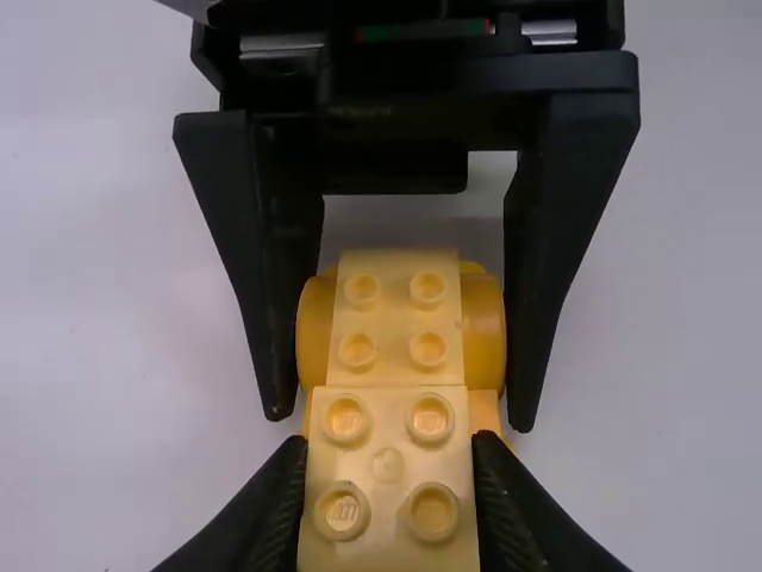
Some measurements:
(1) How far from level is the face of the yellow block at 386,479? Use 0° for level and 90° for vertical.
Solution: 1°
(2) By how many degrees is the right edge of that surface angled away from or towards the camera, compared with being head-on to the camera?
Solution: 4° towards
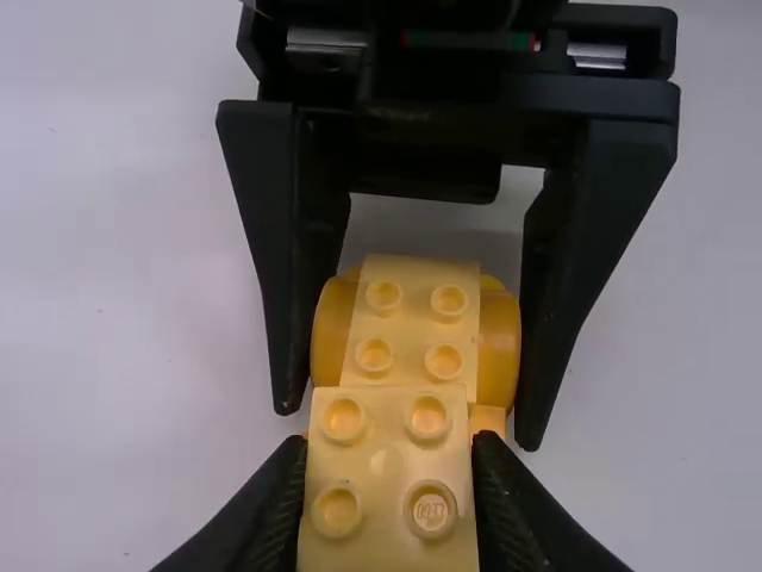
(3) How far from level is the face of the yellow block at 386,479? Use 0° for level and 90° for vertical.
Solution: 6°
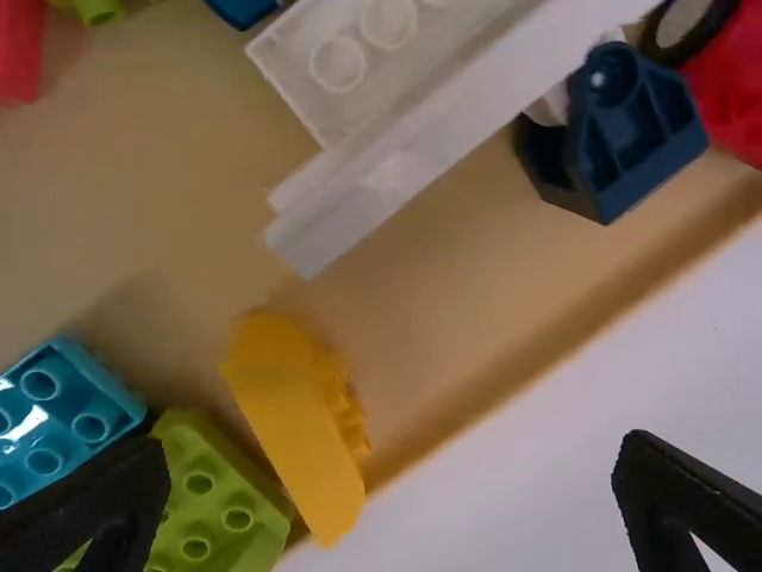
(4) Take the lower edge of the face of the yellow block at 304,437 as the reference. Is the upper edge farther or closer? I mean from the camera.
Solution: closer
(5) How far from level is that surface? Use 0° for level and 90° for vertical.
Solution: 2°
